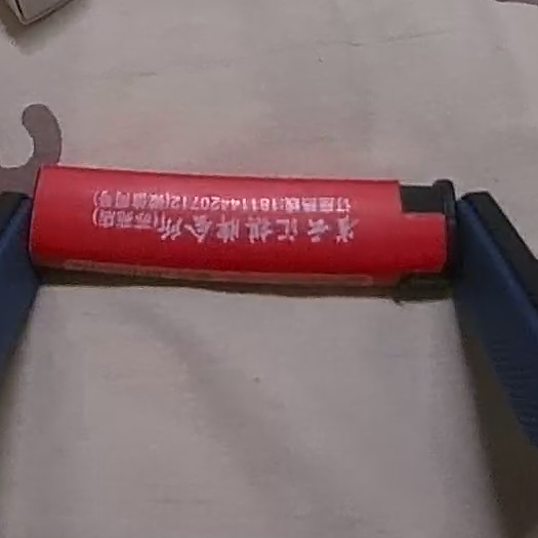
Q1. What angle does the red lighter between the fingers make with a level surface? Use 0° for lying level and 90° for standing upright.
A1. 1 degree.

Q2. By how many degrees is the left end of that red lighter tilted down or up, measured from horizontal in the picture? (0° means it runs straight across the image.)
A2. Up by 1 degree.

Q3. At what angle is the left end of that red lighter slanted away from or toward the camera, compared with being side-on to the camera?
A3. Toward by 3 degrees.

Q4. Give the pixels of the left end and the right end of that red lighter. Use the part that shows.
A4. column 27, row 221 and column 453, row 230

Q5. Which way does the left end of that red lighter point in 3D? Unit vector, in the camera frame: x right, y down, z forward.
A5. (-1.00, -0.01, -0.09)

